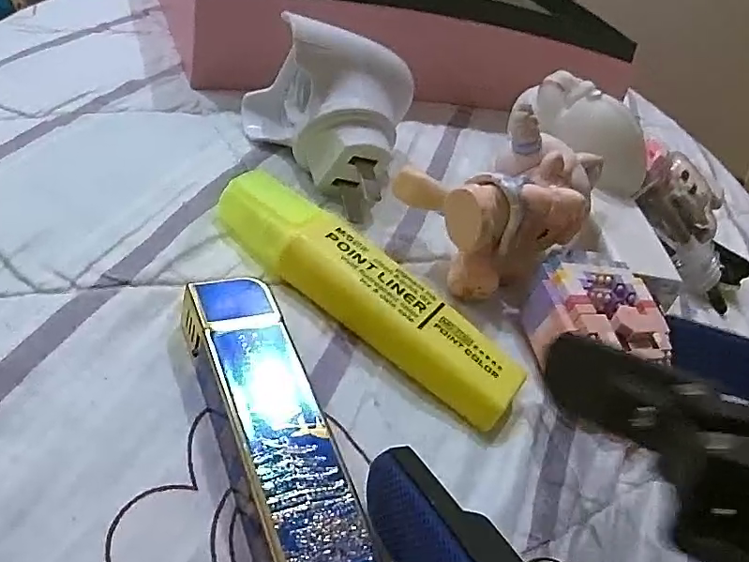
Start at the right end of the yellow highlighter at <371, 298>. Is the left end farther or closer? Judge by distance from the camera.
Farther
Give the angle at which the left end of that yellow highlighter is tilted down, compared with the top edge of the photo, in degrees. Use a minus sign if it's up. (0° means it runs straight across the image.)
-37
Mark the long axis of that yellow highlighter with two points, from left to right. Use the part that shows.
<223, 192> and <512, 411>
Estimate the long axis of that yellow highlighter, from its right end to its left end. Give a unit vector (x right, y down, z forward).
(-0.79, -0.56, 0.24)
